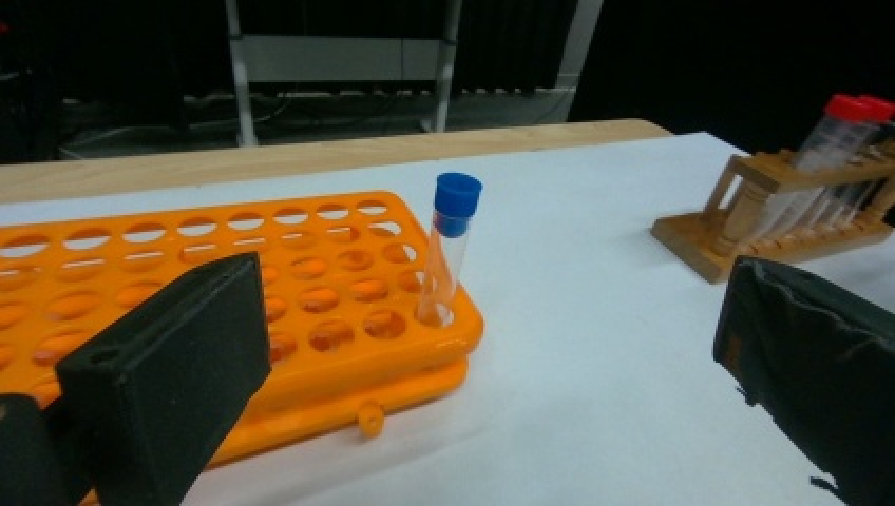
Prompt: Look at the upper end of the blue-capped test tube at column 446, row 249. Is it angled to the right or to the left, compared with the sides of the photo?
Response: Right

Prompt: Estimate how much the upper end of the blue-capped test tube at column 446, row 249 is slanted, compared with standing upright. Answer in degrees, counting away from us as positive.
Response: -2

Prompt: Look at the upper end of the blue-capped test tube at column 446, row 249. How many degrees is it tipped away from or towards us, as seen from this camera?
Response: Towards by 40°

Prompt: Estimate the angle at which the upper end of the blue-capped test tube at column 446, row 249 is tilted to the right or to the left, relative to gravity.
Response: Right by 2°

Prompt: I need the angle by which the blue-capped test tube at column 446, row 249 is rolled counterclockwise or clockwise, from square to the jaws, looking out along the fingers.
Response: CW by 10°

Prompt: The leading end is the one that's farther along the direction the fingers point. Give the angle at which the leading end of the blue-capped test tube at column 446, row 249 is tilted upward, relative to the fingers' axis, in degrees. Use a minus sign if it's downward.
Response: -67

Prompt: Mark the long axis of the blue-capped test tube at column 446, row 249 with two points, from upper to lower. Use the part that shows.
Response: column 462, row 173 and column 430, row 325

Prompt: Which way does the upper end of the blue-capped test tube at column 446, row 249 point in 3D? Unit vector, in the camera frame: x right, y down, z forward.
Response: x=0.16, y=-0.76, z=-0.63

